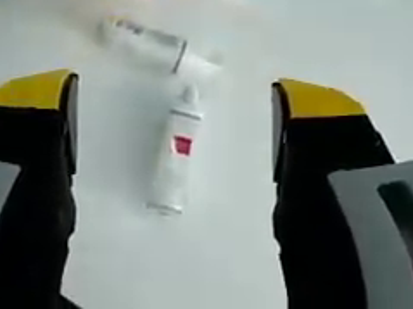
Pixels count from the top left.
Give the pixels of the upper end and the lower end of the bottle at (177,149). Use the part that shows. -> (191,84) and (163,212)
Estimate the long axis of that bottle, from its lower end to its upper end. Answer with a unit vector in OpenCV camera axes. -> (0.12, -0.89, 0.44)
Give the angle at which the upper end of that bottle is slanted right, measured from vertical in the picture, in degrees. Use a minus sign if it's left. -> 12
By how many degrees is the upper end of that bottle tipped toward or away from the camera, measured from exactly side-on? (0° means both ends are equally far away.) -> 27° away
